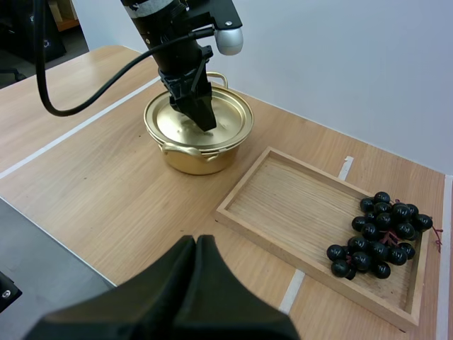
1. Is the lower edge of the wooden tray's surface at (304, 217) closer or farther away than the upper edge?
Closer
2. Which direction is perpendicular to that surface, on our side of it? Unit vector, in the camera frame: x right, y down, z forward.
(0.07, -0.67, -0.74)
